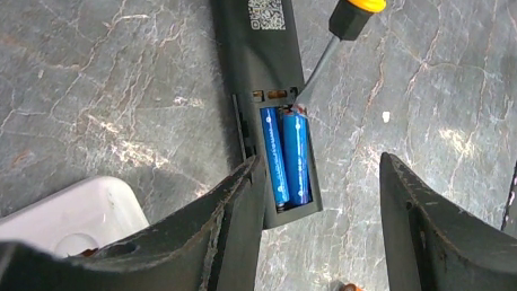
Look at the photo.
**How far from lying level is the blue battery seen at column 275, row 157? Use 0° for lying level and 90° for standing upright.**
2 deg

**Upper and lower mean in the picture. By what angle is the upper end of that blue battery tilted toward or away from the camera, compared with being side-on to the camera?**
6 deg toward

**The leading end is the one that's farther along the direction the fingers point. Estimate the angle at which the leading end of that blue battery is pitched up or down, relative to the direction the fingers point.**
41 deg up

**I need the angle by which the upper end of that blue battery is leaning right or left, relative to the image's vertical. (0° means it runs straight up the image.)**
9 deg left

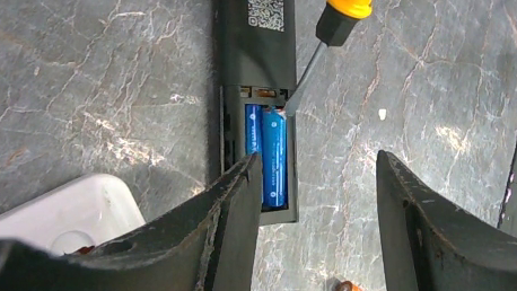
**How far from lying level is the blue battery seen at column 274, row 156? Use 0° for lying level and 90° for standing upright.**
4 deg

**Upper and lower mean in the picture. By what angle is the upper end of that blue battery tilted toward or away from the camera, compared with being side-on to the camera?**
3 deg toward

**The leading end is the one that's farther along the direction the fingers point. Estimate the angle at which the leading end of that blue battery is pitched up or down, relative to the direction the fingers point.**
36 deg up

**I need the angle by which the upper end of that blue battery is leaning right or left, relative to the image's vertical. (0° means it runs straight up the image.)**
0 deg

